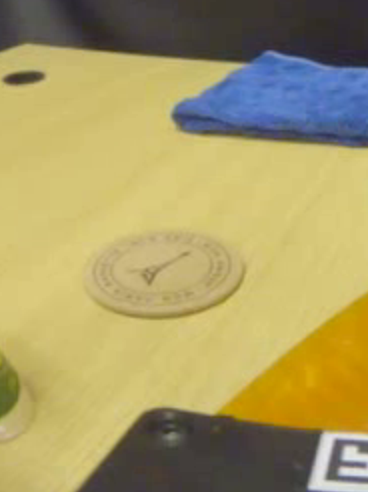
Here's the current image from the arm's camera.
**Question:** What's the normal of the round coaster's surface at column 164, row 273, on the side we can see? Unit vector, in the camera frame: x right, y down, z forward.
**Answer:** x=-0.16, y=-0.83, z=-0.54

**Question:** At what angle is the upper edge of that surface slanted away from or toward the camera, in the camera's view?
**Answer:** away by 55 degrees

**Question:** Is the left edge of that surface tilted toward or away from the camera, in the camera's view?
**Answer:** away

